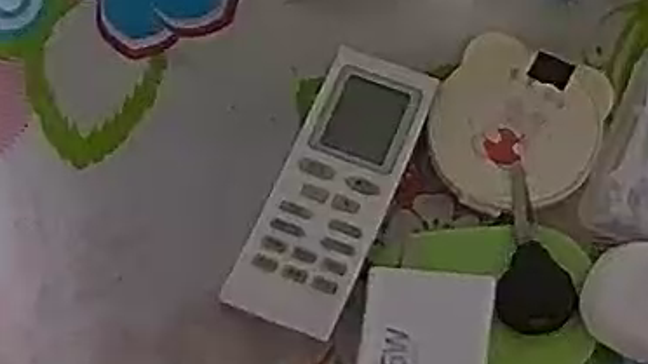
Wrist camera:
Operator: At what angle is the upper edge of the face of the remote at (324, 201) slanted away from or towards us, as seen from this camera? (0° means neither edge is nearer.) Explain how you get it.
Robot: Normal (right, down, forward): (0.08, -0.24, -0.97)
Result: 13 degrees away from us
